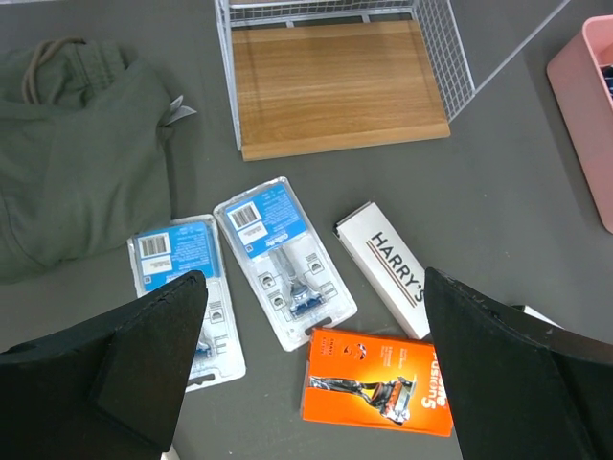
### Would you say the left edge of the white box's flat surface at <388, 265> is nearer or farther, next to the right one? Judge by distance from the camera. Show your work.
Normal (right, down, forward): (0.08, -0.20, -0.98)
Result: Nearer

